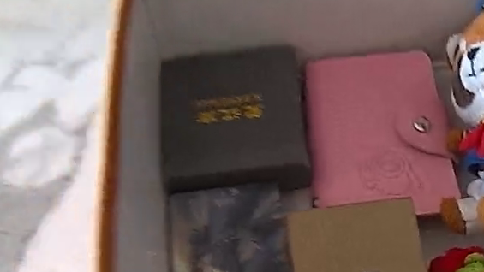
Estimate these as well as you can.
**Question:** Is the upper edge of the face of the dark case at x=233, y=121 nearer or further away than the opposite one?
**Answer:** Further away

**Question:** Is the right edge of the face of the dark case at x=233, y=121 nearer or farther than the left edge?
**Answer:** Nearer

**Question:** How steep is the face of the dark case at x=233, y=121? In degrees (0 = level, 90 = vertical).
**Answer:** 2°

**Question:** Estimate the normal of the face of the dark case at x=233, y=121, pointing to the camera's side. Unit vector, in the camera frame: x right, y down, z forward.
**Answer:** x=-0.12, y=-0.50, z=-0.85

